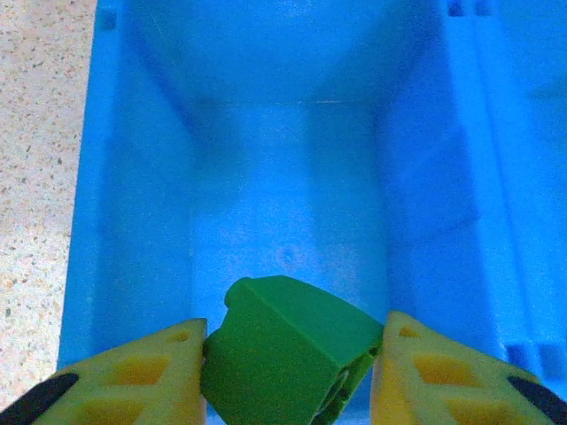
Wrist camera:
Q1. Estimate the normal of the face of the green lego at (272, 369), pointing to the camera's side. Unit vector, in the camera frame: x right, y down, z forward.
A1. x=-0.41, y=-0.20, z=-0.89

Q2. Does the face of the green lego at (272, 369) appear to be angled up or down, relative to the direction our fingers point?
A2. Up

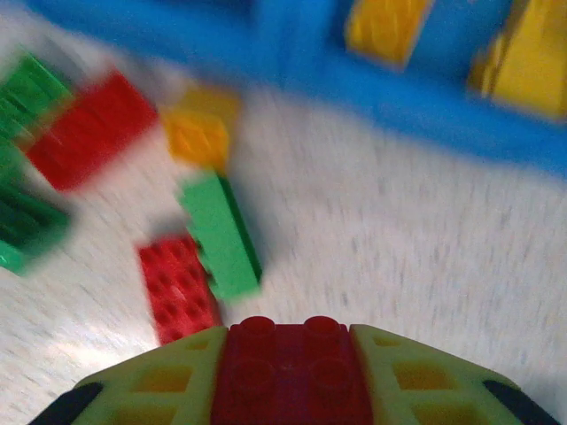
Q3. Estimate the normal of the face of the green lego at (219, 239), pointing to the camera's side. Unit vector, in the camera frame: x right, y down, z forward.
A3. x=0.01, y=0.04, z=-1.00

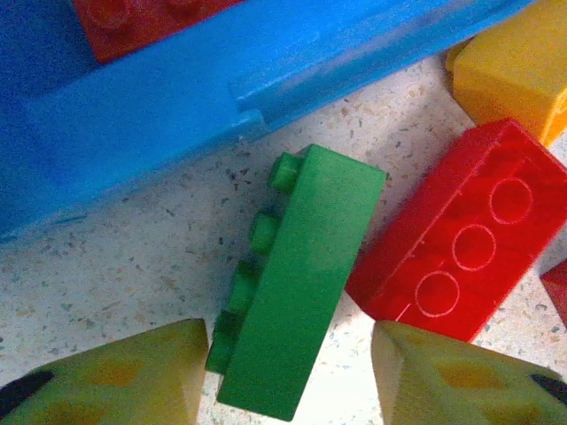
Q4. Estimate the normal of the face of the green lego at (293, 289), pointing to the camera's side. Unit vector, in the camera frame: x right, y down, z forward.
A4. x=0.11, y=0.13, z=-0.99

